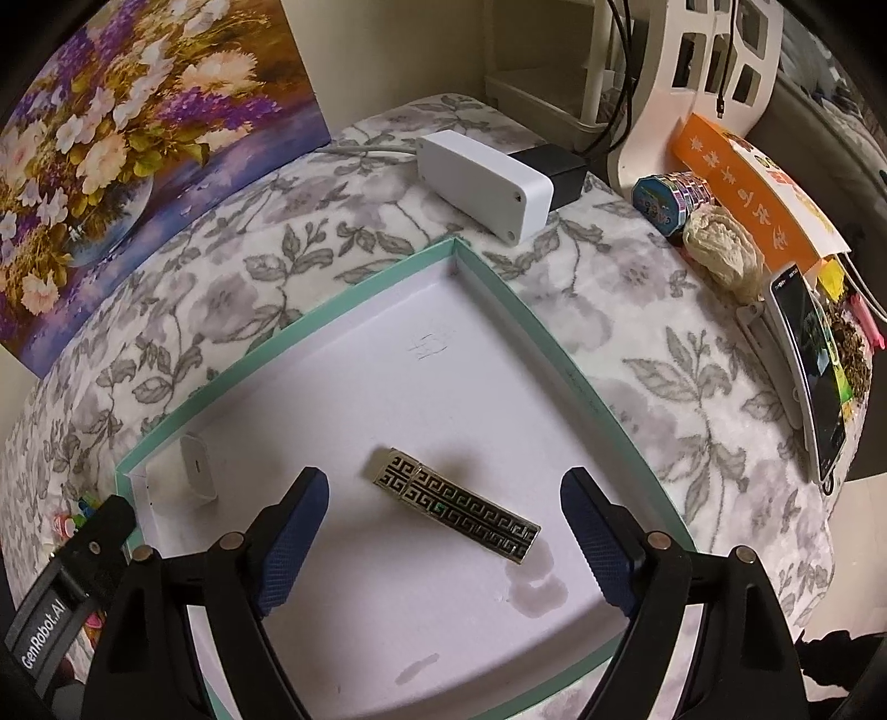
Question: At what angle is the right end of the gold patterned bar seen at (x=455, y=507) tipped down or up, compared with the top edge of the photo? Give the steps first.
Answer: Ends: right (x=530, y=547); left (x=382, y=464)
Result: 29 deg down

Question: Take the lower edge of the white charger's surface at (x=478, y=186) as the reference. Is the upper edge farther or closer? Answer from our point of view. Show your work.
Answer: Normal (right, down, forward): [-0.78, 0.54, -0.32]
Result: closer

